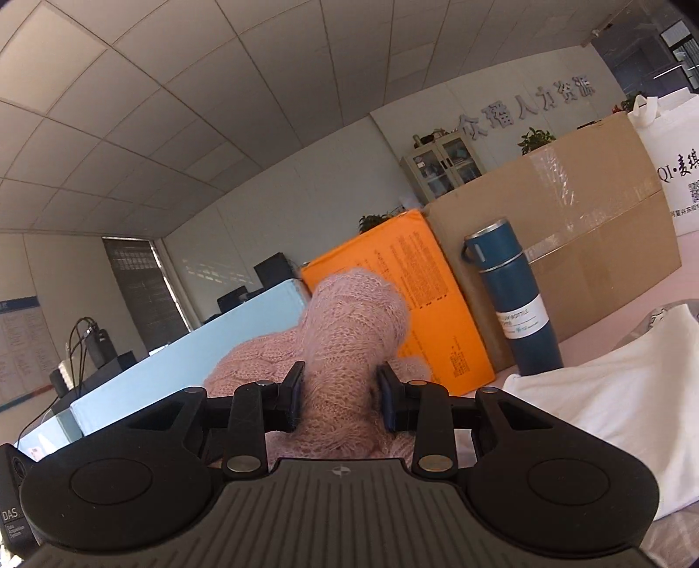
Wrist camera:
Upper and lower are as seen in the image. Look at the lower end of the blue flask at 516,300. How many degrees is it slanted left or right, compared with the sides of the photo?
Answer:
22° right
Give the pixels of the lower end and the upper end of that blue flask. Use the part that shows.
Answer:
544,374 and 483,227
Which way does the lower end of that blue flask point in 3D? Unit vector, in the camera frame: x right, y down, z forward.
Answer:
x=0.48, y=0.88, z=0.03
